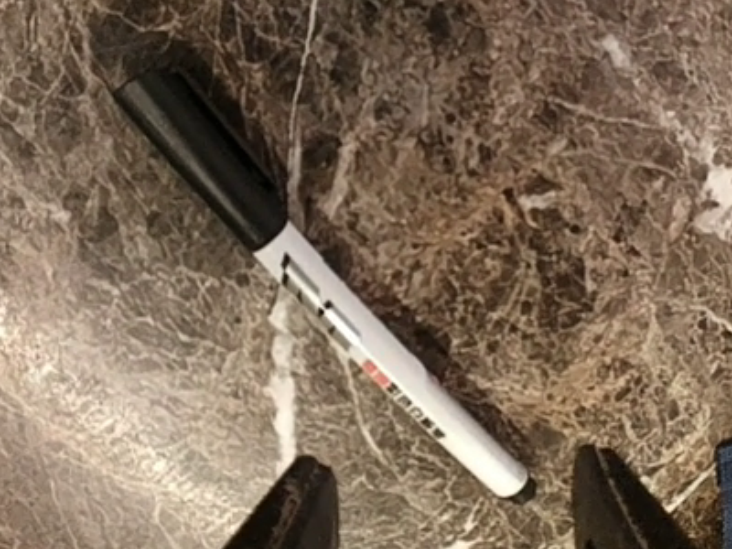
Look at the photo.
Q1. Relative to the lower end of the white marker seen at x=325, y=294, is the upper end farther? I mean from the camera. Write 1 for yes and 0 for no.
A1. 0

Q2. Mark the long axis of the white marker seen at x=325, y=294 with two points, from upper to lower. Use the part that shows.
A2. x=141, y=70 and x=528, y=500

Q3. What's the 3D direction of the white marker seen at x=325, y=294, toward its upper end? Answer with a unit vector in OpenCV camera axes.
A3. (-0.61, -0.71, -0.36)

